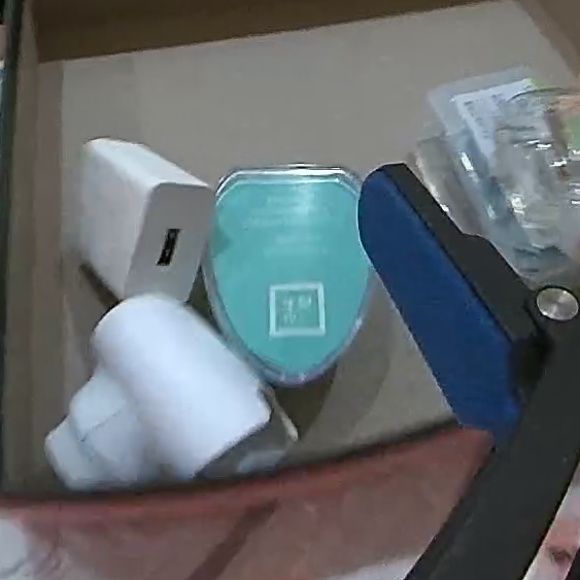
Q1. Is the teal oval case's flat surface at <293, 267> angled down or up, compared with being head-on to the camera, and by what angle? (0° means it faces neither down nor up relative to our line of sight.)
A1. Up by 22 degrees

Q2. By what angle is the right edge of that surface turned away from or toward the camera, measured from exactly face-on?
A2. Away by 9 degrees

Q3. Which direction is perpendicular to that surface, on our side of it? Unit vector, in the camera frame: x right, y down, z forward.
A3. x=0.15, y=-0.34, z=-0.93

